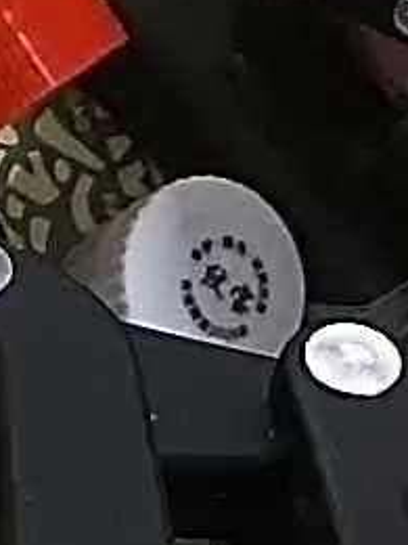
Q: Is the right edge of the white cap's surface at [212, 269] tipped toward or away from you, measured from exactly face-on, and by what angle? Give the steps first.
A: Normal (right, down, forward): [0.57, -0.24, -0.79]
Result: Away by 36 deg
